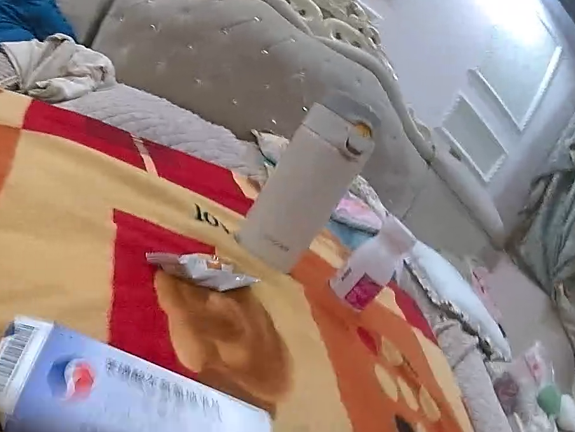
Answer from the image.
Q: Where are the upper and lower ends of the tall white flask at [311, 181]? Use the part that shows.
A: [359, 104] and [258, 259]
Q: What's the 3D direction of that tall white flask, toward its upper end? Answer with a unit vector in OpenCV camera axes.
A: (0.55, -0.79, -0.28)
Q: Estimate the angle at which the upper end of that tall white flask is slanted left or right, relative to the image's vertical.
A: Right by 33°.
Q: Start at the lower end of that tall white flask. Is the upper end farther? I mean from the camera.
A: No.
